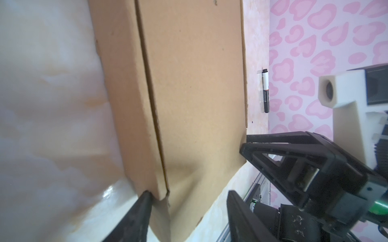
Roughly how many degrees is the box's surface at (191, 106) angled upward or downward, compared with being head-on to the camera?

0°.

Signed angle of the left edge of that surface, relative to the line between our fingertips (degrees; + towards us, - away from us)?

48

